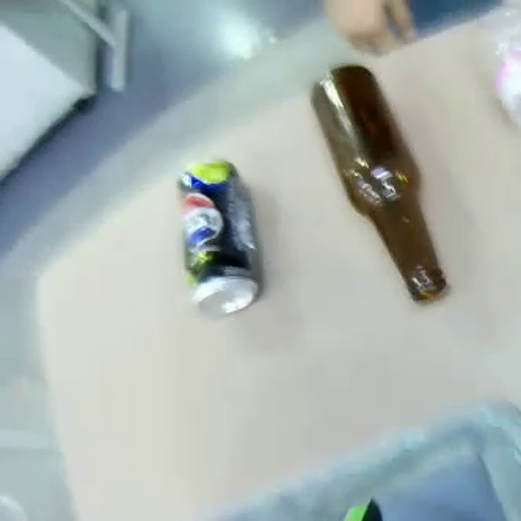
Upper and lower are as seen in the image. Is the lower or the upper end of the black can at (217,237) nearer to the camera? the lower end
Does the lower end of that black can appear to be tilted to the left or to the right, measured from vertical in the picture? to the right
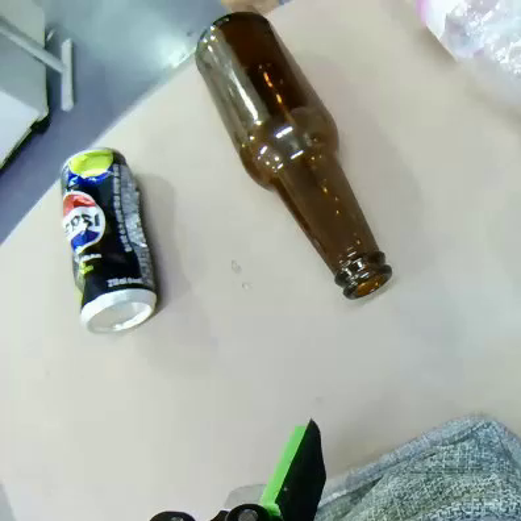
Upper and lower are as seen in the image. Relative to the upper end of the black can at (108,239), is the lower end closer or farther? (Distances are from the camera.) closer
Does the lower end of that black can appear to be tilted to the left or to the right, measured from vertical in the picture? to the right
